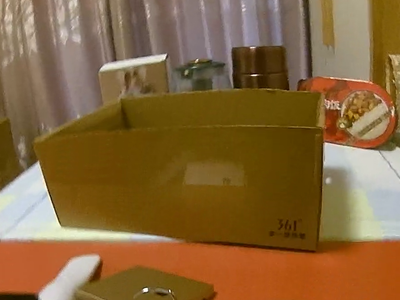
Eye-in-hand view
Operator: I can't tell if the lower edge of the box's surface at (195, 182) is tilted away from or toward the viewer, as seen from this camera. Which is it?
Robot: away
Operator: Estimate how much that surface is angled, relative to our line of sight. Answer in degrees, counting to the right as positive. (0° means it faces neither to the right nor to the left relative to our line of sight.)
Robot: -22
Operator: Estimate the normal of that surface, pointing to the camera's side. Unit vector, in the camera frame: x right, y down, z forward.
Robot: [-0.32, 0.36, -0.88]
